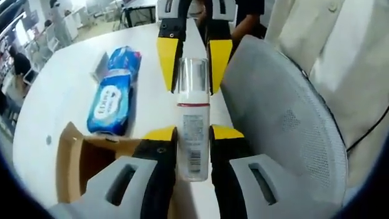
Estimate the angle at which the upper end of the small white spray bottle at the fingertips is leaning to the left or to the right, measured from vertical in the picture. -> to the right by 1°
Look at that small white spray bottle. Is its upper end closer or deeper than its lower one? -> closer
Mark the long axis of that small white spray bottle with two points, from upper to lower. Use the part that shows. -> (194, 58) and (193, 181)
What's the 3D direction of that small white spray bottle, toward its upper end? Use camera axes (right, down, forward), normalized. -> x=0.01, y=-0.99, z=-0.12
